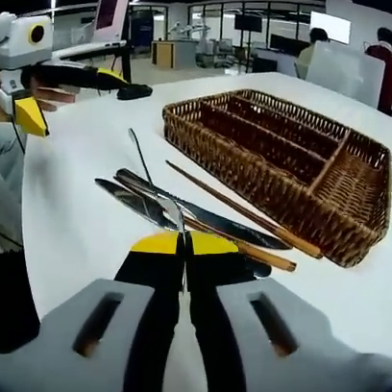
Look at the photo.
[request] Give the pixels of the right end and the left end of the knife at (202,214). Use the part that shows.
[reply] (290,250) and (117,170)
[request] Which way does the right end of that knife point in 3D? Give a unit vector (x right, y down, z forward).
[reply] [0.86, 0.39, -0.33]
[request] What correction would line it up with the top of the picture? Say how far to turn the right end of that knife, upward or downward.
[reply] Turn it upward by 25°
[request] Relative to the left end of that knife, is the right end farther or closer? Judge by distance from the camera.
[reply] Closer
